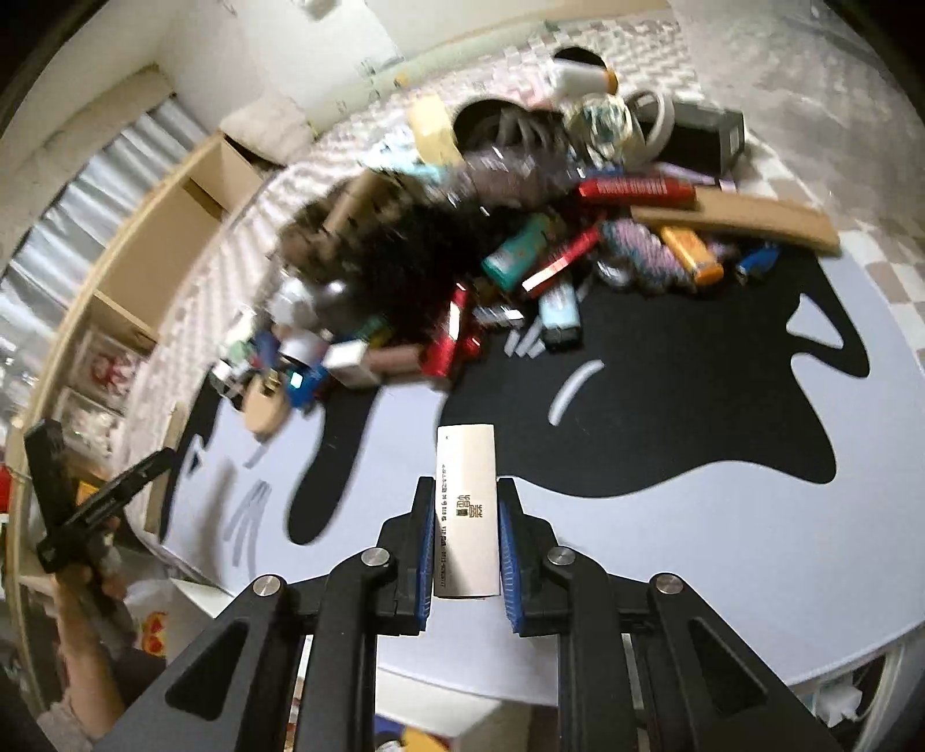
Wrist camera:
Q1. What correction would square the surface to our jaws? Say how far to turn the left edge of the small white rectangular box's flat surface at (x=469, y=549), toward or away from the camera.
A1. Turn it 1° toward the camera

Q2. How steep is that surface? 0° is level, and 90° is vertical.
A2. 26°

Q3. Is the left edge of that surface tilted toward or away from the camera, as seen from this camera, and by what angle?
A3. 0°

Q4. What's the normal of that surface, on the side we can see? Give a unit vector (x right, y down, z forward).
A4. x=-0.02, y=-0.47, z=-0.88

